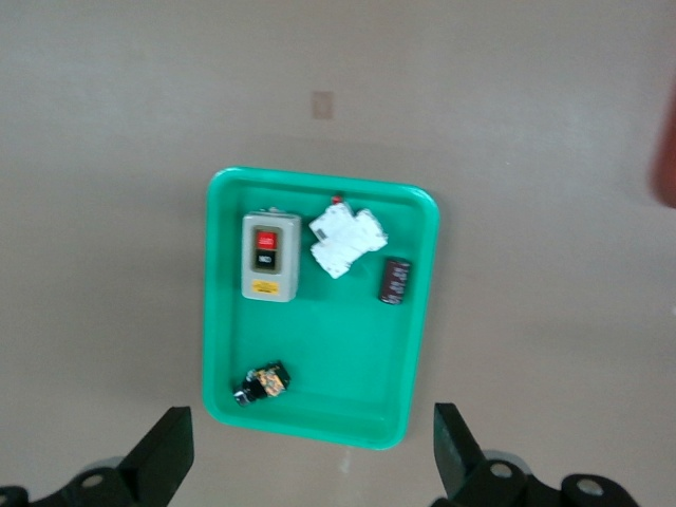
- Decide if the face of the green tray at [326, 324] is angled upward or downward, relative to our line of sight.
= Downward
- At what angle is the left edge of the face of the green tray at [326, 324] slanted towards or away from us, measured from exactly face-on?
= 10 degrees away from us
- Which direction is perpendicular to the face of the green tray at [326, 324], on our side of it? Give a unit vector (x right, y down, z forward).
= (-0.13, 0.22, -0.97)
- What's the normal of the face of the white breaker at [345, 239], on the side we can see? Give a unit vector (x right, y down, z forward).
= (-0.14, 0.16, -0.98)
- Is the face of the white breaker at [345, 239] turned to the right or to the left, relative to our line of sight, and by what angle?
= 7 degrees to the left
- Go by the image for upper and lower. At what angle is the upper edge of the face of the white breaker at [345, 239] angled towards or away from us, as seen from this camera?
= 7 degrees towards us
